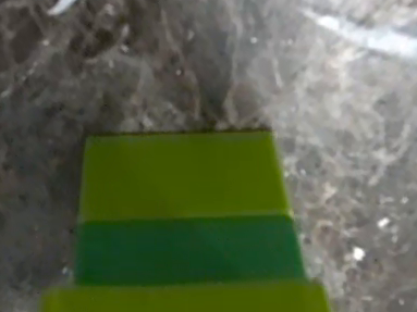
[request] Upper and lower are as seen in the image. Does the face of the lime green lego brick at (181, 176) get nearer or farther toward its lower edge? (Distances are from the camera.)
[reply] Nearer.
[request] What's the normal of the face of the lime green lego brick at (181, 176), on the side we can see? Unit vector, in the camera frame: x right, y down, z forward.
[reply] x=0.01, y=-0.77, z=-0.64
